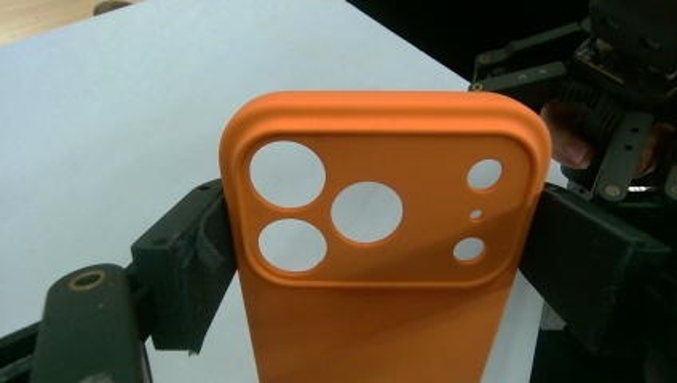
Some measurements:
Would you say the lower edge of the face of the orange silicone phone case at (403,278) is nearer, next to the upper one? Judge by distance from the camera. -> nope
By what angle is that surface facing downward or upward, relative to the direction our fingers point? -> down by 7°
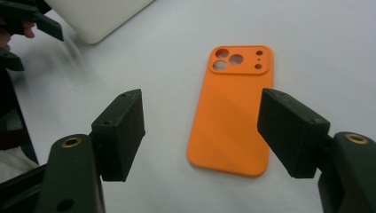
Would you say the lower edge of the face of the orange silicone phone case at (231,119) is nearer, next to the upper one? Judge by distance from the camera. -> yep
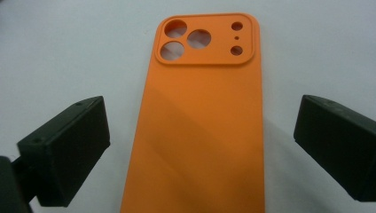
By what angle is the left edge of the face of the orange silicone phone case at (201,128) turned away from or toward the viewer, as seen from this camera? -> away by 5°
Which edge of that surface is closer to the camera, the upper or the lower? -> lower
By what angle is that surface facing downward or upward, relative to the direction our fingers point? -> up by 39°
